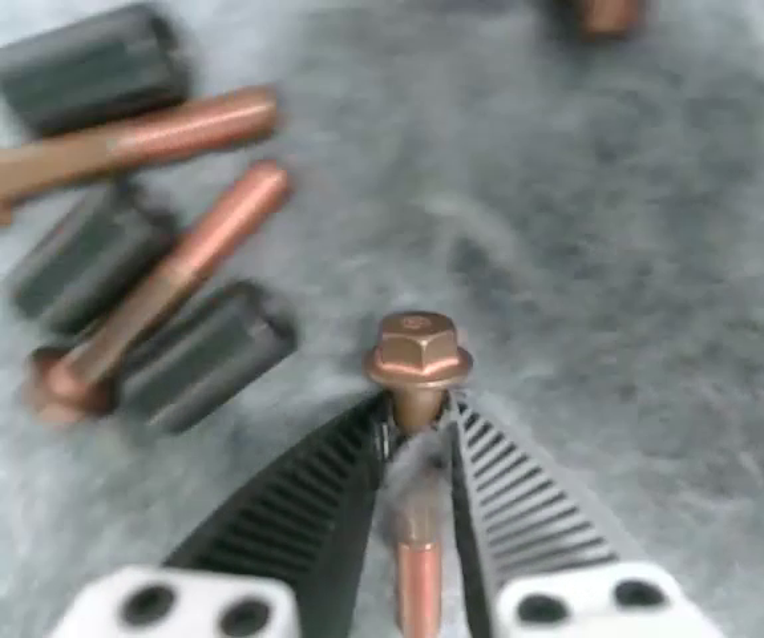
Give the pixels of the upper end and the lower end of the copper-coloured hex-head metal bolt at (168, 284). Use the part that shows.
(282, 169) and (39, 415)
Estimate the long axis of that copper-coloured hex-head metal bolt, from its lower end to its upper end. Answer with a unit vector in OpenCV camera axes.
(0.72, -0.66, -0.22)
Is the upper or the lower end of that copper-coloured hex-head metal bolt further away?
Lower
